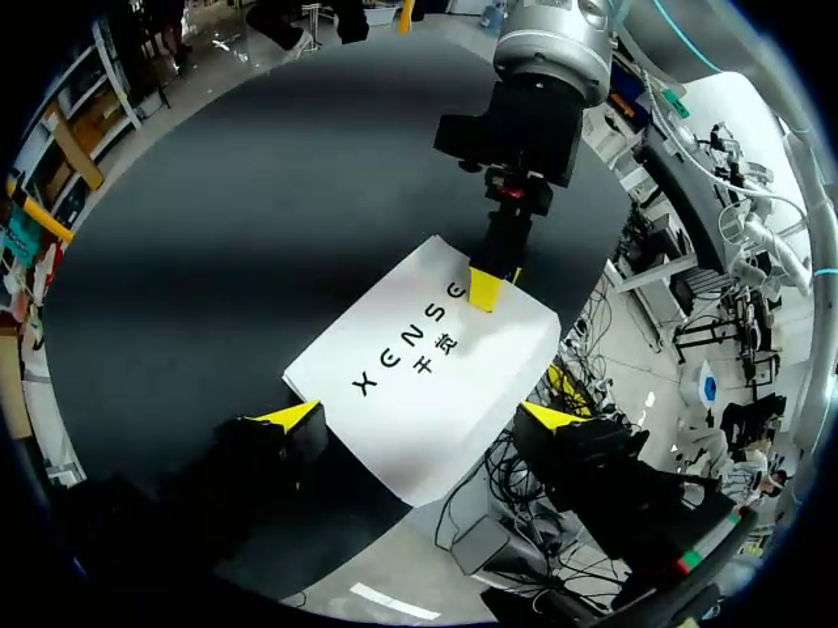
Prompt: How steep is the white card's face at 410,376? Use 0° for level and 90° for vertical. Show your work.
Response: Normal (right, down, forward): [-0.13, -0.50, -0.86]
Up: [0.21, -0.19, -0.96]
Result: 27 deg

